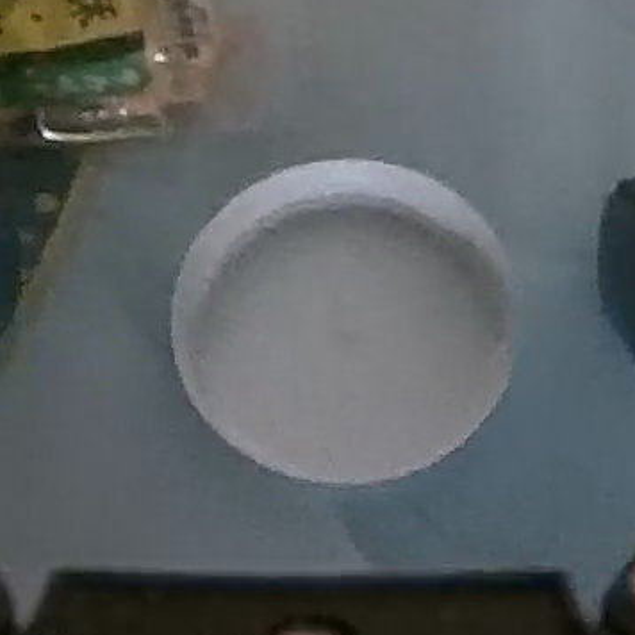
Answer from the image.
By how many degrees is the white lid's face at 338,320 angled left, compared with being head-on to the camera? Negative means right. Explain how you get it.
Normal (right, down, forward): [-0.03, 0.01, -1.00]
Result: 1

